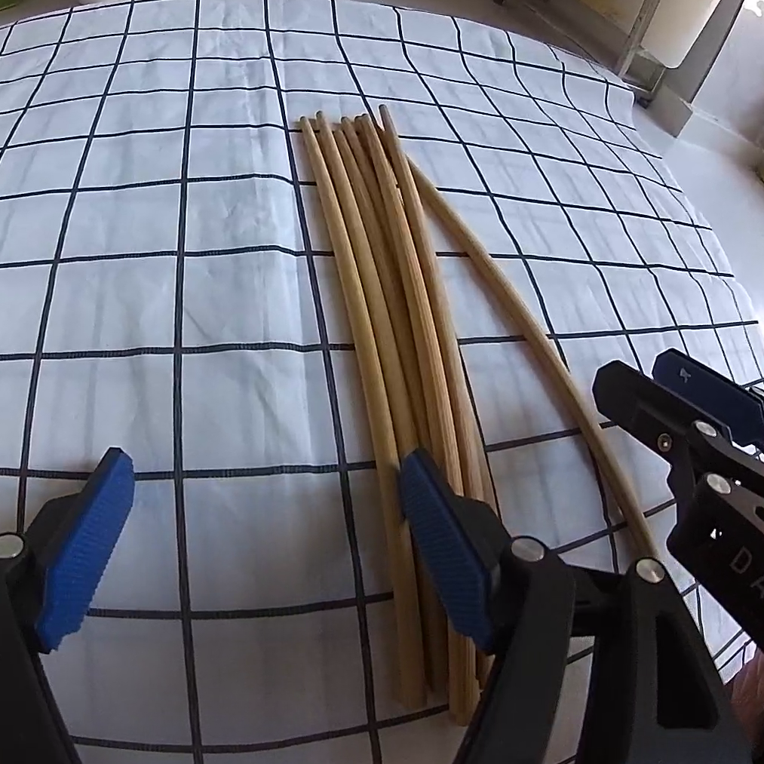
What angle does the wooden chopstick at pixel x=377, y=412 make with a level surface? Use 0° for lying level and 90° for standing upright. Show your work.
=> Ends: upper x=308, y=117; lower x=416, y=708
Axis, lower to upper (right, down, forward): [-0.19, -0.91, 0.36]
Up: [0.28, -0.41, -0.87]
Result: 0°
